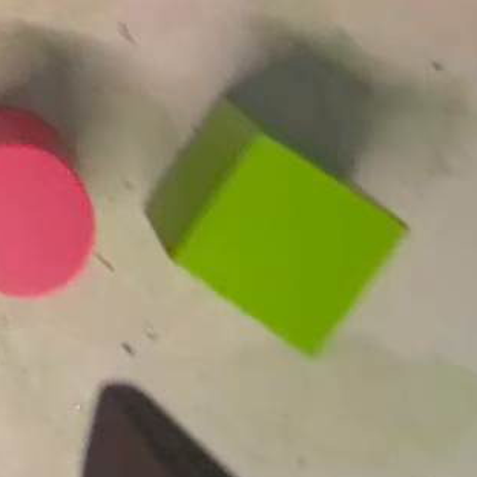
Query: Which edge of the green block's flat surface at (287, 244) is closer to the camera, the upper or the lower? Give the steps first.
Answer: Normal (right, down, forward): [0.22, 0.32, -0.92]
Result: upper
